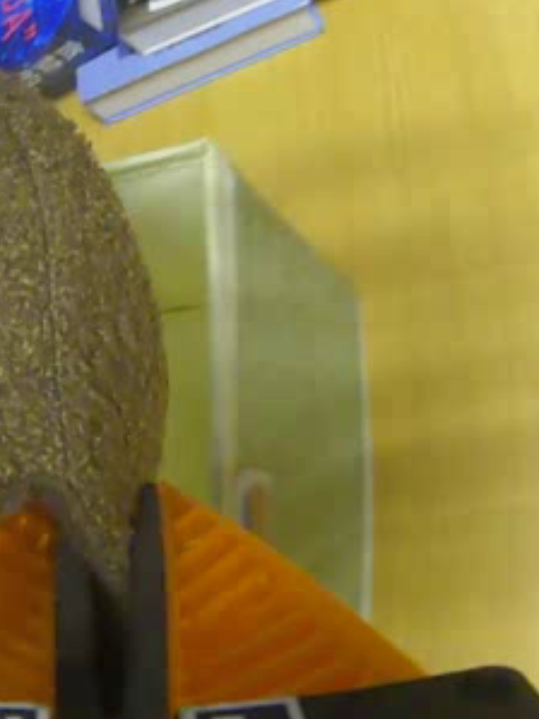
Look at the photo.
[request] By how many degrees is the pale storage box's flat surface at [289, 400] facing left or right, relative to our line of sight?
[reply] 73° right
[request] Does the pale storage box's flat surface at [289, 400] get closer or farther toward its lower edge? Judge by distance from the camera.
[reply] Closer
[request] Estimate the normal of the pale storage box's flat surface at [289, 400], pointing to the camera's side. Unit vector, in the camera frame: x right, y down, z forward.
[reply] x=0.94, y=-0.10, z=-0.32
